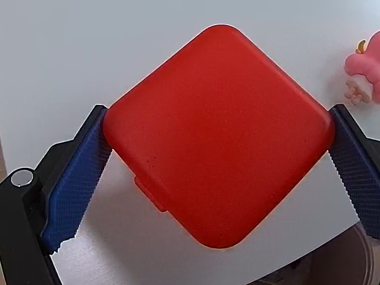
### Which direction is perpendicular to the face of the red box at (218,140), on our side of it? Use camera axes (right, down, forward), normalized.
[-0.03, -0.17, -0.99]

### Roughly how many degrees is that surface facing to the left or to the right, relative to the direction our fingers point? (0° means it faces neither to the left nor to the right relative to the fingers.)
4 degrees right

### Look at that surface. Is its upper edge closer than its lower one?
no

